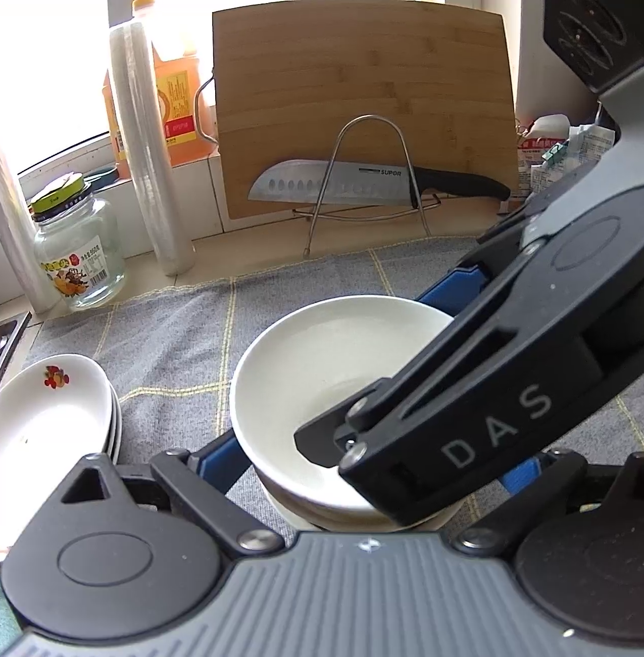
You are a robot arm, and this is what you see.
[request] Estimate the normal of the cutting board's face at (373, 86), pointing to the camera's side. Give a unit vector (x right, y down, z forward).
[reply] (0.12, 0.36, -0.93)
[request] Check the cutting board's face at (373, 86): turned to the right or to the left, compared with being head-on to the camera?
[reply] Right.
